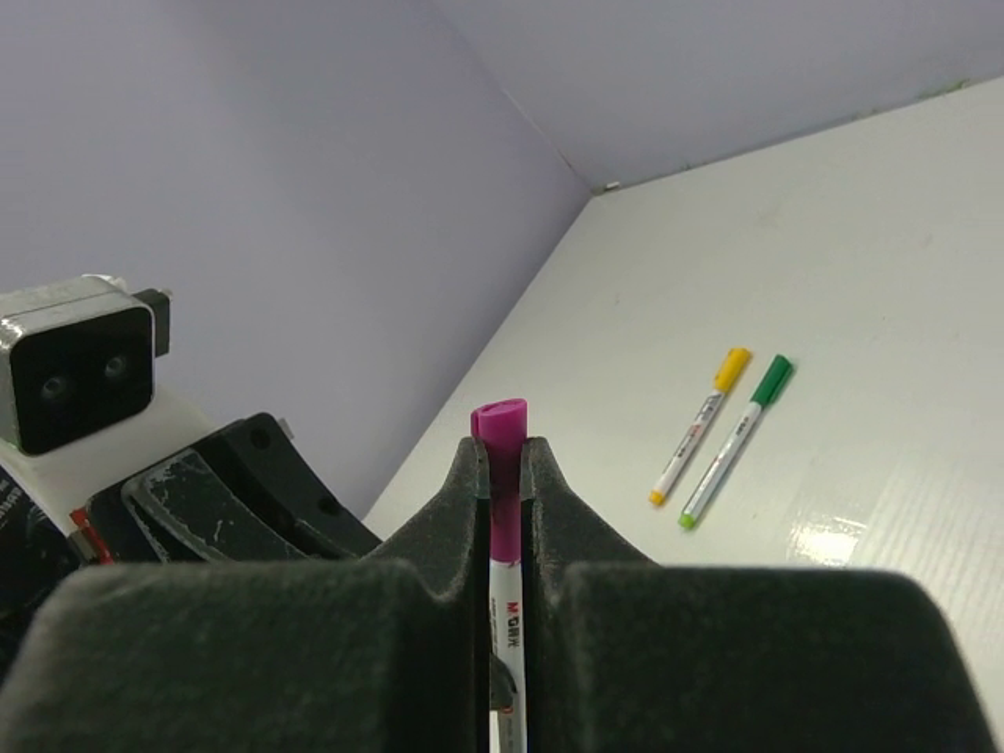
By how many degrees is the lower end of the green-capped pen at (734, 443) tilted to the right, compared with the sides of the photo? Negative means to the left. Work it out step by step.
Ends: lower (682, 526); upper (787, 358)
Result: -32

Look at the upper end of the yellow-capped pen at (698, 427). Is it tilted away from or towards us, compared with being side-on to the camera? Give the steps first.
Ends: upper (743, 348); lower (653, 504)
Axis, lower to upper (right, down, forward): (0.55, -0.80, 0.23)
Result: Away from us.

